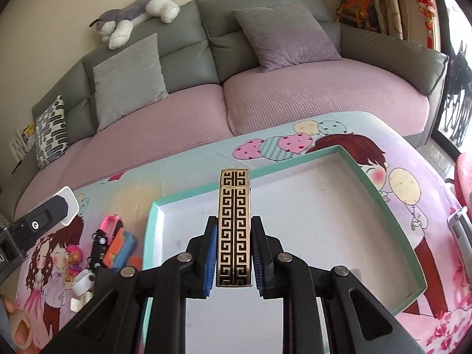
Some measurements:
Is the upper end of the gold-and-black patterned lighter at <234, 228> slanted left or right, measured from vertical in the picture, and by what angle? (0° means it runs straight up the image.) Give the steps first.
Ends: upper <235, 168>; lower <233, 287>
Result: 1 deg right.
